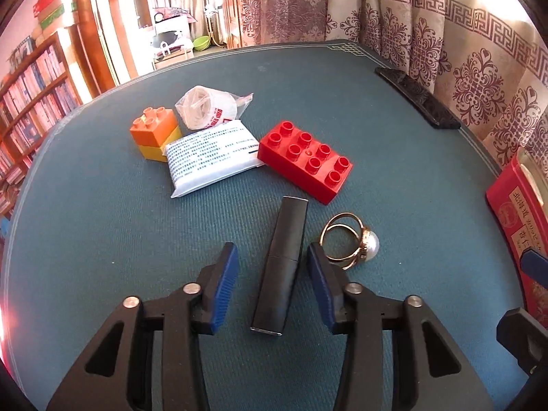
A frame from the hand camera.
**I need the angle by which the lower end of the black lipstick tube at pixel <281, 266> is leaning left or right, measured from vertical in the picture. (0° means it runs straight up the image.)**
13° left.

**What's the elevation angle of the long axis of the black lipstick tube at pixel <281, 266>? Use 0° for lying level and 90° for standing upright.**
3°.

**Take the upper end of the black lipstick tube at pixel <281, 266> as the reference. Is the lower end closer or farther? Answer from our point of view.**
Closer.

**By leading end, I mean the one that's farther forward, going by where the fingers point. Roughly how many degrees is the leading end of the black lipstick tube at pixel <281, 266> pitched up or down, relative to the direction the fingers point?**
44° up.

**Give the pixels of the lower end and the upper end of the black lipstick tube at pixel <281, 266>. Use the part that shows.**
<265, 333> and <296, 197>

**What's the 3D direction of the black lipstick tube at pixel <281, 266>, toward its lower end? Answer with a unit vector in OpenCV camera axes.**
(-0.22, 0.86, -0.46)

